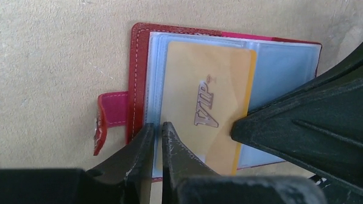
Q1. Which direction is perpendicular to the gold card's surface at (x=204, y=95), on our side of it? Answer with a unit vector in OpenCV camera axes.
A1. x=0.26, y=0.24, z=-0.94

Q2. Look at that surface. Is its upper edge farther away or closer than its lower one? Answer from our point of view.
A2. Closer.

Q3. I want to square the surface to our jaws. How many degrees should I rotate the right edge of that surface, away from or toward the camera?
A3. Turn it 12° toward the camera.

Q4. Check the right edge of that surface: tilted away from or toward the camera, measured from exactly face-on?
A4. Away from the camera.

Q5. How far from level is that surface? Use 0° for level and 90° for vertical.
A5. 9°.

